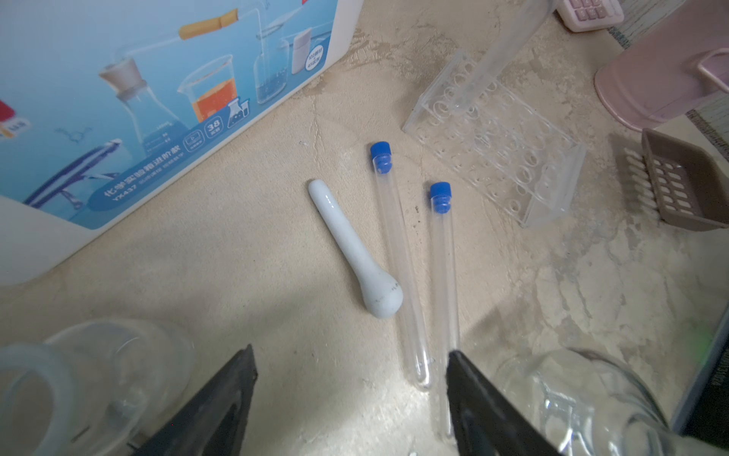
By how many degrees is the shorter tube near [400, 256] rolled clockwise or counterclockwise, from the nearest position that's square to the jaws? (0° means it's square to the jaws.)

counterclockwise by 11°

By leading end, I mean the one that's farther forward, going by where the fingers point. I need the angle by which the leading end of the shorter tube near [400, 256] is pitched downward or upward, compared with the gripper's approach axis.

upward by 47°

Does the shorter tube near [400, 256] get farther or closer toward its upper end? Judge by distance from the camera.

farther

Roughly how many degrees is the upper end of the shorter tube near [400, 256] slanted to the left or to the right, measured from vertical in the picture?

to the left by 11°

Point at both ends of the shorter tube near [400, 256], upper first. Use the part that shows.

[378, 142] and [426, 388]

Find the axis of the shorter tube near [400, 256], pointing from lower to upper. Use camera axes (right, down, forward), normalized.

(-0.17, -0.96, 0.24)

